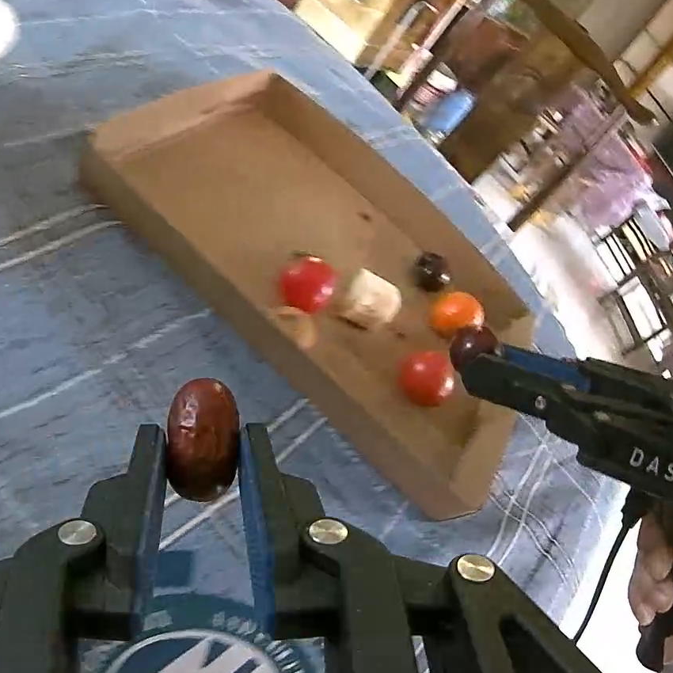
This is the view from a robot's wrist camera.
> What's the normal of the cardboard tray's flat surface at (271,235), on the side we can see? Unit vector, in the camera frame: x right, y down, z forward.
(0.55, -0.47, -0.69)
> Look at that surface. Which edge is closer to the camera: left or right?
the left edge
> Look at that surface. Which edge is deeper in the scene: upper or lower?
the upper edge
